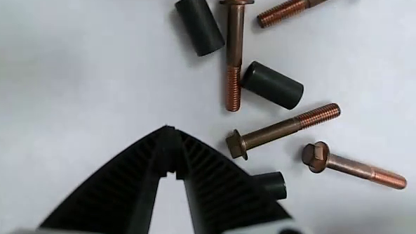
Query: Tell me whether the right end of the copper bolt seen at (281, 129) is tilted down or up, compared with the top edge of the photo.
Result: up
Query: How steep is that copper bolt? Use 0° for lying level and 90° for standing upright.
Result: 7 degrees
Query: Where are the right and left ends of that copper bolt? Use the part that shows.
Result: (339, 108) and (228, 149)
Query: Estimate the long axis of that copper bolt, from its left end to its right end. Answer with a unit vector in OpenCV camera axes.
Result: x=0.94, y=-0.34, z=0.07
